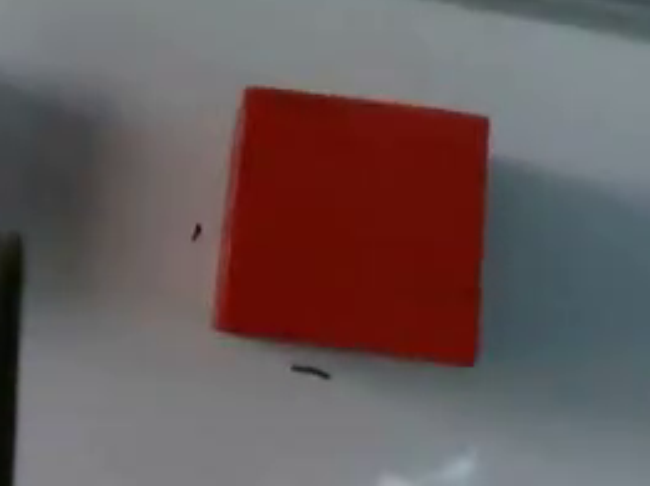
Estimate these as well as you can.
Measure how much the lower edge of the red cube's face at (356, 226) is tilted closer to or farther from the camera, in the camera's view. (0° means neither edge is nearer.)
Closer by 4°.
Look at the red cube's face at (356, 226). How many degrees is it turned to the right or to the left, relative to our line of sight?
Right by 5°.
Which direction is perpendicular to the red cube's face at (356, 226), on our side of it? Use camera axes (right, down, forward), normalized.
x=0.07, y=-0.06, z=-1.00
